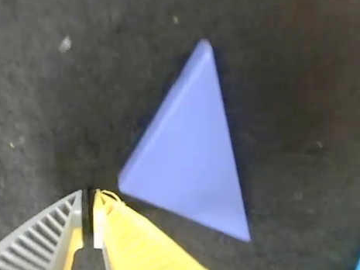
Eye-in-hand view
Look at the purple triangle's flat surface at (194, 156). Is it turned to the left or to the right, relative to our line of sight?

right

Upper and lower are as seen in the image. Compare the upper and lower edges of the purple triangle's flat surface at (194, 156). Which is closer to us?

upper

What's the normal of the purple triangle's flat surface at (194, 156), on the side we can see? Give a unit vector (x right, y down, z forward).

x=0.23, y=0.46, z=-0.86

